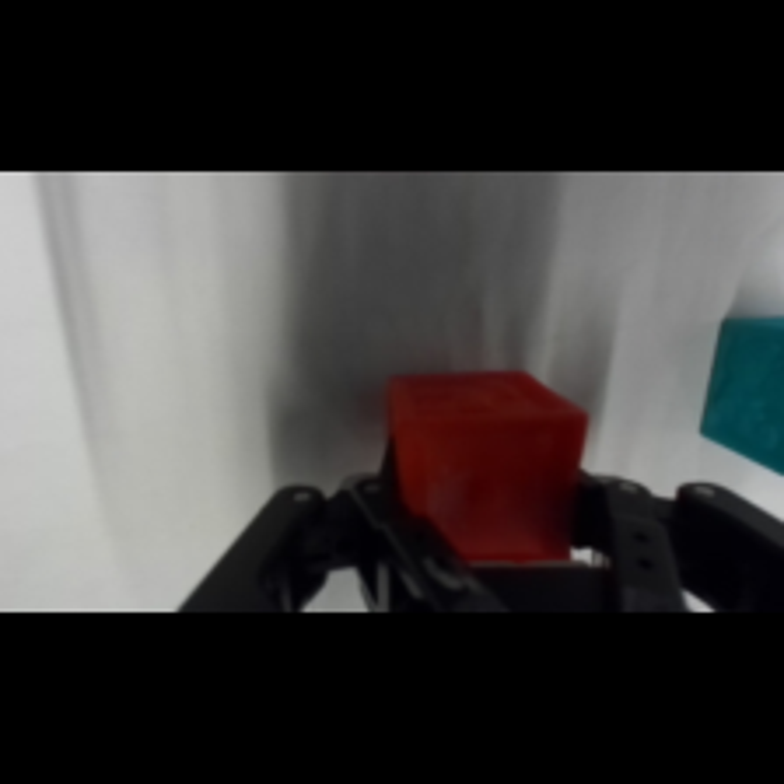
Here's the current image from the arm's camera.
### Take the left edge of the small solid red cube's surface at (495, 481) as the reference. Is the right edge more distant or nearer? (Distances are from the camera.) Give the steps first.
Normal (right, down, forward): [0.09, 0.24, -0.97]
Result: More distant

